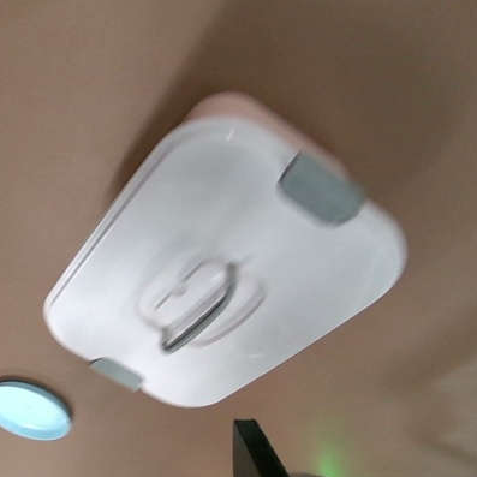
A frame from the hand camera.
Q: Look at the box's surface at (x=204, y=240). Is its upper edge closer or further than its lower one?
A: closer
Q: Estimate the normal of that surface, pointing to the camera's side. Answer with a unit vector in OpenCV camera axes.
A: [-0.01, 0.59, -0.81]
